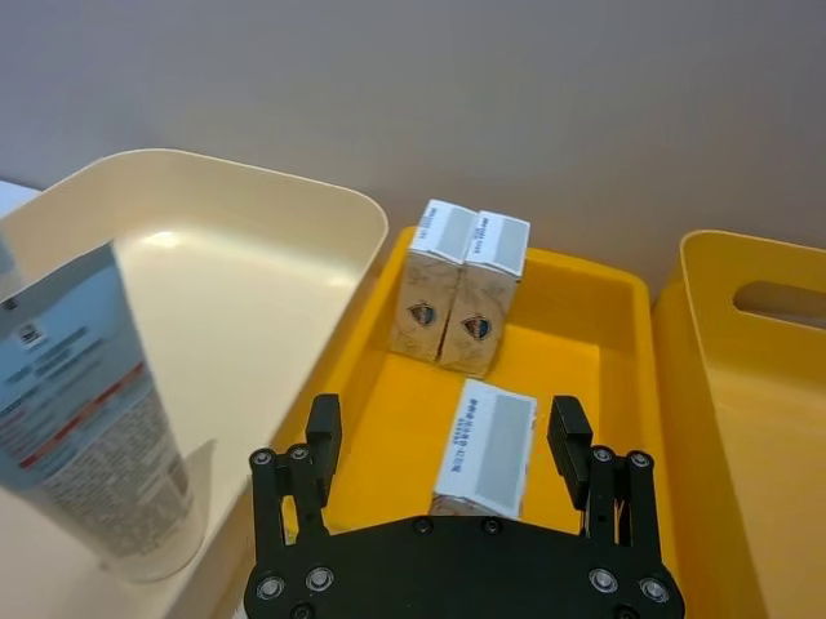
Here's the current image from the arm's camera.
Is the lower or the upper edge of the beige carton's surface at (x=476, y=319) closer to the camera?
upper
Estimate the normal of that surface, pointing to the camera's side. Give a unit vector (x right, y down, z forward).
(-0.29, 0.64, -0.71)
